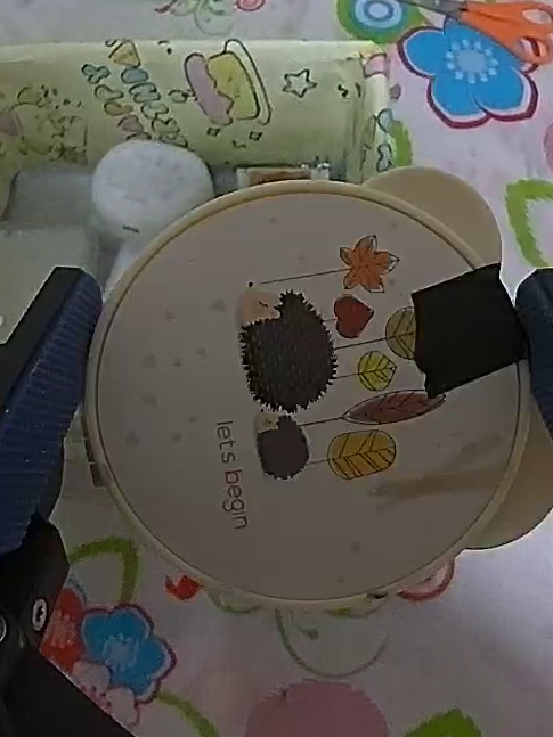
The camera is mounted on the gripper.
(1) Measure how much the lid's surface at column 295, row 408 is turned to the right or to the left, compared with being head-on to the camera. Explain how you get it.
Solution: Normal (right, down, forward): [-0.08, -0.04, -1.00]
Result: Left by 3 degrees
